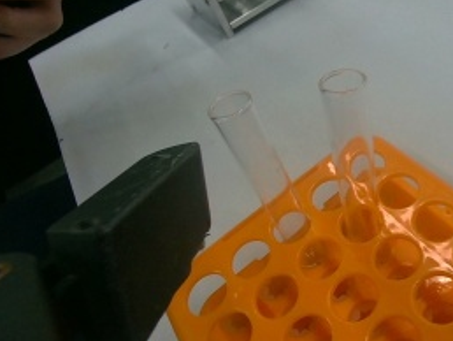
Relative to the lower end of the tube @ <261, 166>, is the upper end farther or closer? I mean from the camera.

closer

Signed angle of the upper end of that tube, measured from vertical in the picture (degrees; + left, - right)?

28

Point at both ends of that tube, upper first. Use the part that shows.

<224, 94> and <297, 234>

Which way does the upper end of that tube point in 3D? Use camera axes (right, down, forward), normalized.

x=-0.39, y=-0.64, z=-0.66

